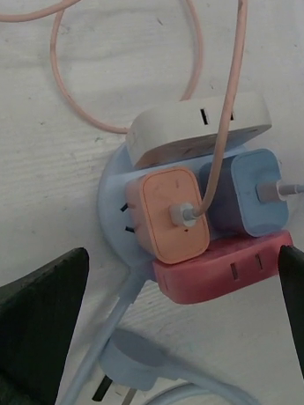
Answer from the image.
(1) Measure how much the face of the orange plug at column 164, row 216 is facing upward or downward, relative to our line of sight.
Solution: 3° down
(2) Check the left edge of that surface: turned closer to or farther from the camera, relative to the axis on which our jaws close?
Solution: closer
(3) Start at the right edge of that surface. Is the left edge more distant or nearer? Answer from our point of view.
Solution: nearer
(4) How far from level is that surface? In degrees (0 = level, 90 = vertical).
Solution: 1°
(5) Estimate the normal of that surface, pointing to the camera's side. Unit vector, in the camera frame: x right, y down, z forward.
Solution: (0.23, 0.02, -0.97)
